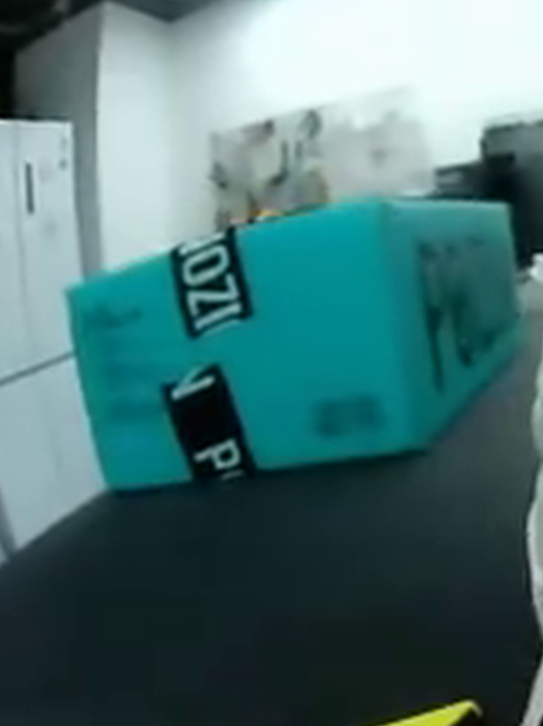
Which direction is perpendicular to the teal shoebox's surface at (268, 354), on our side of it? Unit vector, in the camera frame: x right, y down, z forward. [-0.48, 0.23, -0.85]
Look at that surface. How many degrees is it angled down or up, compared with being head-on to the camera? down by 15 deg
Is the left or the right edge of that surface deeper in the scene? the left edge
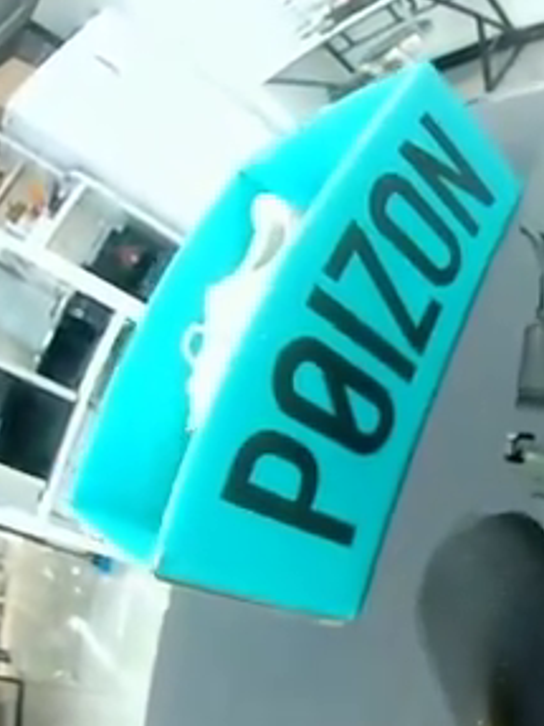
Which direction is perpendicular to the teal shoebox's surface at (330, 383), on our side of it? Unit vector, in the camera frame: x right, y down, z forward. [0.50, -0.04, -0.87]
